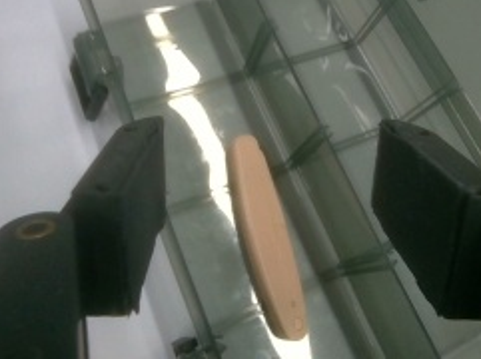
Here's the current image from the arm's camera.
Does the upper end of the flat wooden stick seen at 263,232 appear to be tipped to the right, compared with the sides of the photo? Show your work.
Ends: upper 237,134; lower 292,342
Result: No.
